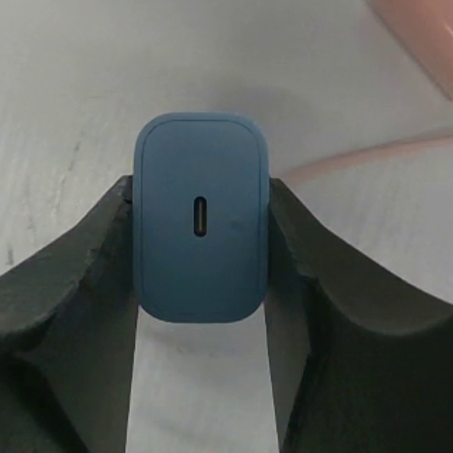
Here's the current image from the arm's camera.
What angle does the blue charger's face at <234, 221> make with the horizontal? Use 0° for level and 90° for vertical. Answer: 4°
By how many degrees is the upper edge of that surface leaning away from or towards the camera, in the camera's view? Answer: towards by 11°
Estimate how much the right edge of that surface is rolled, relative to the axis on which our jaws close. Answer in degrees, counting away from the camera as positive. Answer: 1
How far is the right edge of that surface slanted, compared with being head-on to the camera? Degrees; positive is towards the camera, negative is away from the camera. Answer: -3
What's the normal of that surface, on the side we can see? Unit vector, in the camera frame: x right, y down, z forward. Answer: x=0.04, y=0.19, z=-0.98
